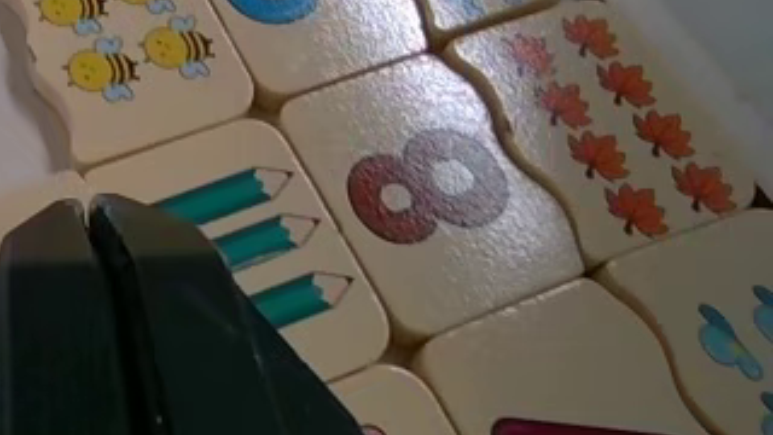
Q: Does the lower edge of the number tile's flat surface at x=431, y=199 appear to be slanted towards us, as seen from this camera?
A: Yes
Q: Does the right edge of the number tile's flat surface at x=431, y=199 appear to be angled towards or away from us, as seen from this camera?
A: Away
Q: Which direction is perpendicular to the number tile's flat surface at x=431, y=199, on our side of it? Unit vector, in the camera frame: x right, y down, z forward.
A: x=0.34, y=-0.42, z=-0.84
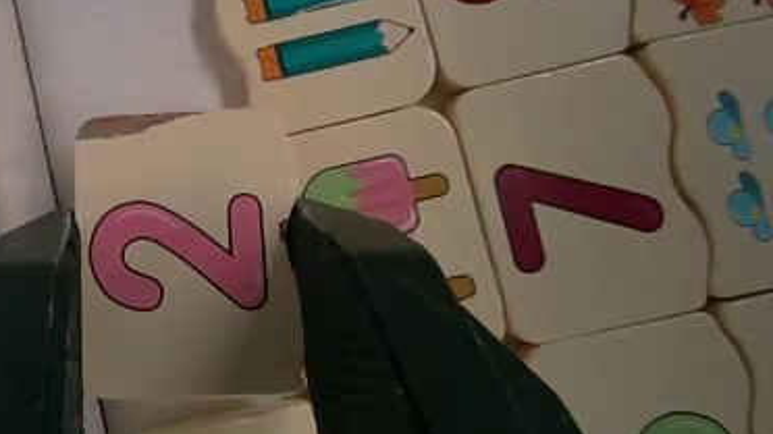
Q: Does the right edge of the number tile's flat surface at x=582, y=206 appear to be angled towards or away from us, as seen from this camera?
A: Away
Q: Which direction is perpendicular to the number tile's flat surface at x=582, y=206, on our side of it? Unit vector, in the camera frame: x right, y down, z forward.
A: x=0.27, y=0.01, z=-0.96
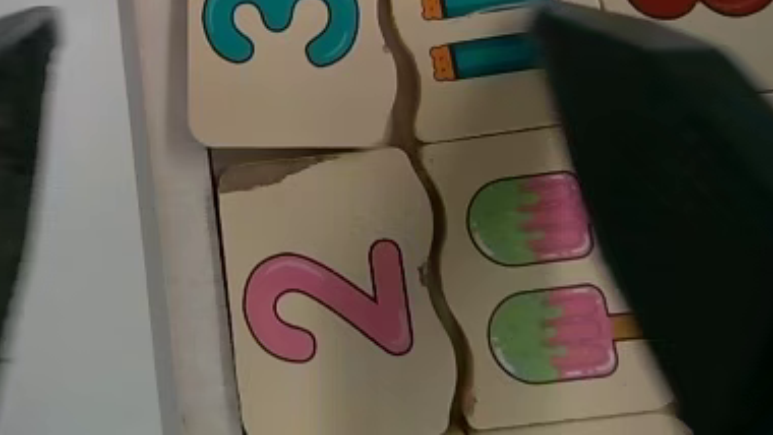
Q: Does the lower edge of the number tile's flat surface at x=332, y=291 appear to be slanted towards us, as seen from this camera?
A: No
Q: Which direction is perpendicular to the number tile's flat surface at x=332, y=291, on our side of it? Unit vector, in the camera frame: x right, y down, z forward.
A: x=0.08, y=0.13, z=-0.99
